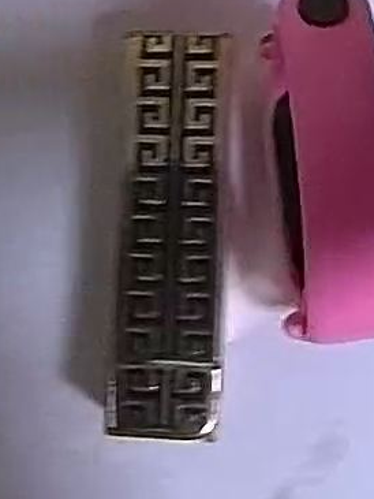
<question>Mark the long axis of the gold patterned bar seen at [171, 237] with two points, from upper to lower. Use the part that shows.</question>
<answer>[186, 31] and [154, 440]</answer>
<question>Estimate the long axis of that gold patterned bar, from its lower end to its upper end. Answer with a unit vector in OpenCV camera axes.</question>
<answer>(0.07, -1.00, -0.03)</answer>
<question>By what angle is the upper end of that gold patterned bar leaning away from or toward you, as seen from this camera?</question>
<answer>1 degree toward.</answer>
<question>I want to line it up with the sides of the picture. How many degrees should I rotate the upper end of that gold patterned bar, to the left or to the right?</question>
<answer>Turn it 5 degrees left.</answer>
